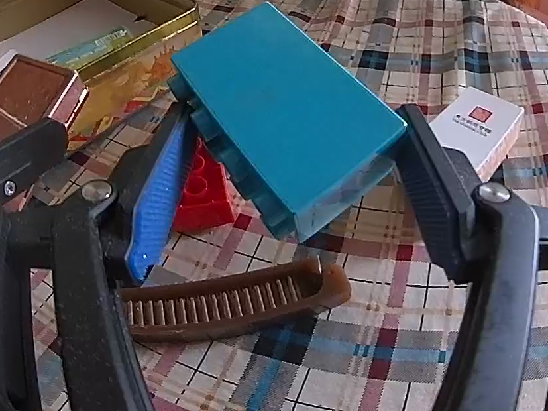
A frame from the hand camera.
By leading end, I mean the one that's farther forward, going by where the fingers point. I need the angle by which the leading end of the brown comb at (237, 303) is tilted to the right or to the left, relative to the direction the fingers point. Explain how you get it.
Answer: Ends: right (345, 271); left (127, 322)
Axis, left to right (right, down, forward): (0.95, -0.29, 0.05)
Fingers: (0.04, -0.68, 0.73)
Result: 74 deg to the right.
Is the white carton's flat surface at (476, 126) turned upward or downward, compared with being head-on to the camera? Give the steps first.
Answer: Normal (right, down, forward): (-0.12, -0.58, -0.81)
Result: Upward.
